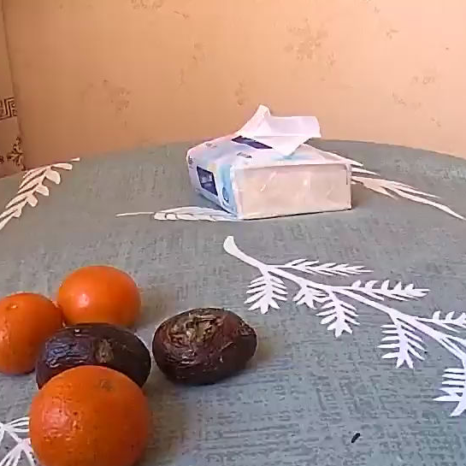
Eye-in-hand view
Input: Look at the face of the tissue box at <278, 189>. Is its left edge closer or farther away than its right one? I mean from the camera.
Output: Closer.
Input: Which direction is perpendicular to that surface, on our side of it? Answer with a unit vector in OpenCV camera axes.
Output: [0.29, 0.19, -0.94]
